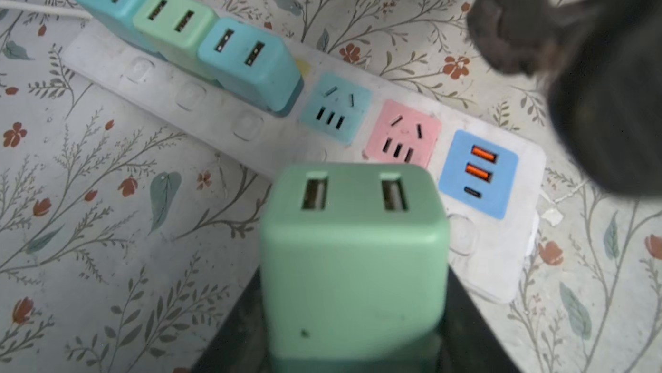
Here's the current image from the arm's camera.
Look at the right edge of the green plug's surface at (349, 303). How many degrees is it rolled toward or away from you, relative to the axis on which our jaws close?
1° toward
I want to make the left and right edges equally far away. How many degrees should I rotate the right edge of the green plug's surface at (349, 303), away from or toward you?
turn it 1° away from me
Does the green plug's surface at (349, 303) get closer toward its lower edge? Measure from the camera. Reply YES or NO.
NO
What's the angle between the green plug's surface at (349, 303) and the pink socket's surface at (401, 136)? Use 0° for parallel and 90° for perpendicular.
41°
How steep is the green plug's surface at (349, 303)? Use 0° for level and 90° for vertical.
41°
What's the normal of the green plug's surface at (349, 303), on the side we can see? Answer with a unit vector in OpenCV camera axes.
[-0.07, 0.53, -0.85]
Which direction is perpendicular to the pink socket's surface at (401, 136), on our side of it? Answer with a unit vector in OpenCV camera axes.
[-0.12, -0.15, -0.98]
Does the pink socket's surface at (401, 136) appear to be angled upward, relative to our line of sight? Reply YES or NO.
YES
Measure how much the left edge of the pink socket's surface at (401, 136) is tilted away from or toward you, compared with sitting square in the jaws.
4° away
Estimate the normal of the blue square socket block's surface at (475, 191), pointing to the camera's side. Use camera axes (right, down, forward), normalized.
[-0.13, -0.15, -0.98]
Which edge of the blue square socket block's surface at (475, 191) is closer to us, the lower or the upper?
lower
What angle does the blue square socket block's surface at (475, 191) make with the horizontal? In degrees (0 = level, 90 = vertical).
0°
